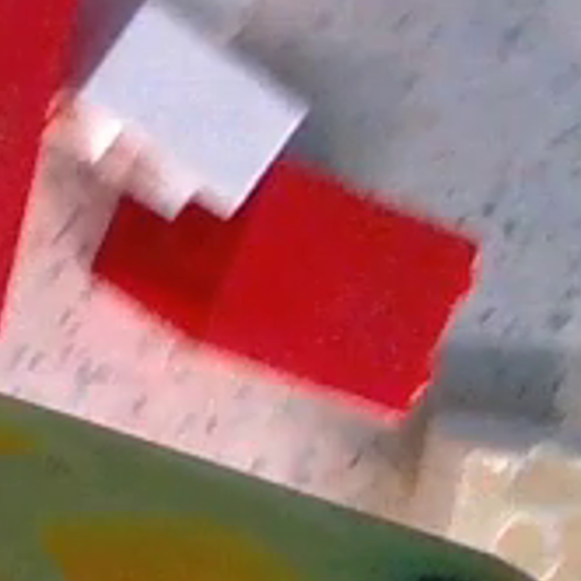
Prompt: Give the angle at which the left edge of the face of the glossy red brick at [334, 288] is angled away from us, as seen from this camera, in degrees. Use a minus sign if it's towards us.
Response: -37

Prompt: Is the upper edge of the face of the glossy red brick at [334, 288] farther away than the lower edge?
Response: no

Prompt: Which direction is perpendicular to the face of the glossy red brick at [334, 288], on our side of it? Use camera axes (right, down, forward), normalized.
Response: (0.56, 0.30, -0.77)

